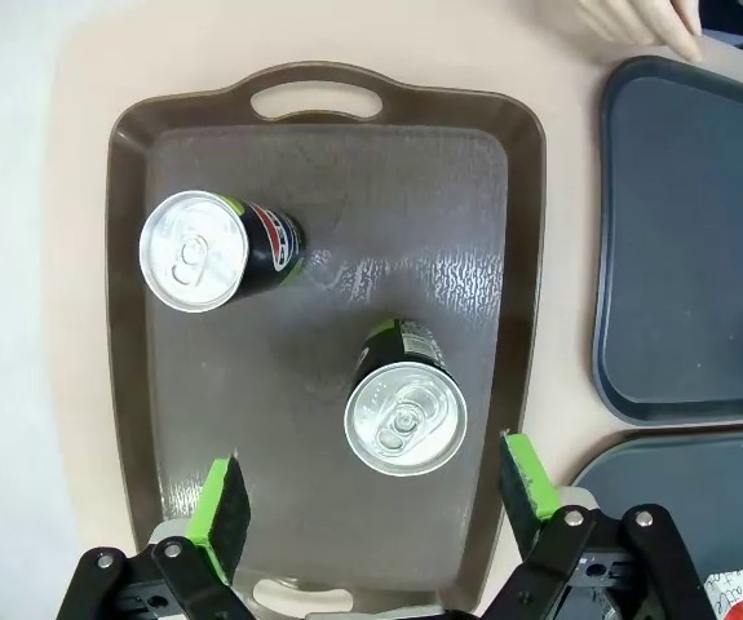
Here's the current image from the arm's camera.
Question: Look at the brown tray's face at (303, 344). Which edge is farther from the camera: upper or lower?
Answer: lower

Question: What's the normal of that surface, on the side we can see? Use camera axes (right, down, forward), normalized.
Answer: x=-0.06, y=0.16, z=-0.99

